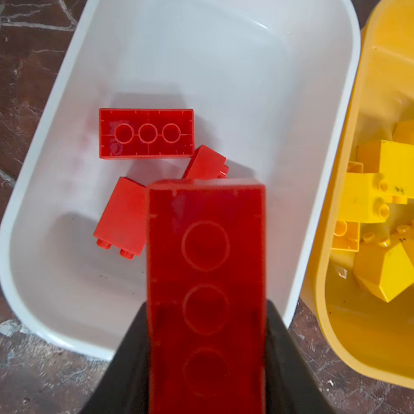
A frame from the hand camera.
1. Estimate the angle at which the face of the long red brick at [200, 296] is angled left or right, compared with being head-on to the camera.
left by 1°
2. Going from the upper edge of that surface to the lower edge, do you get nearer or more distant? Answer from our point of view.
more distant
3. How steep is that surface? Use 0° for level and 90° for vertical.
11°
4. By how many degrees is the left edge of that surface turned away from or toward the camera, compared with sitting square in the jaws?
0°
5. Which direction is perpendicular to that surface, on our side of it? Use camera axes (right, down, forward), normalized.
(0.01, 0.16, -0.99)
